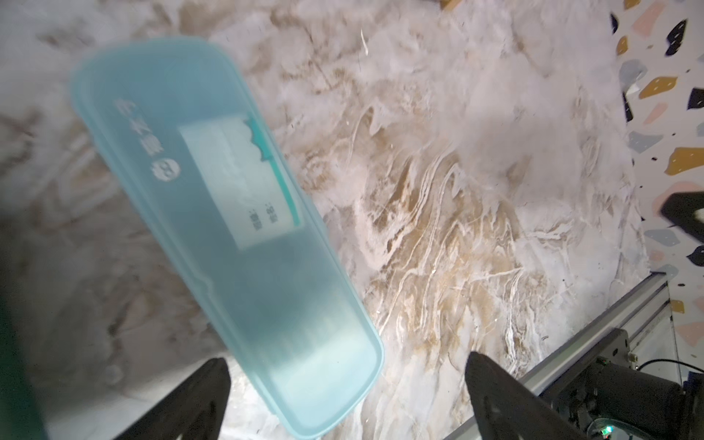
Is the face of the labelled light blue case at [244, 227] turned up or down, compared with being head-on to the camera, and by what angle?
up by 6 deg

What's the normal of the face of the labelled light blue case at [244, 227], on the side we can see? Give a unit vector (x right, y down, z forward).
x=0.50, y=-0.12, z=-0.86

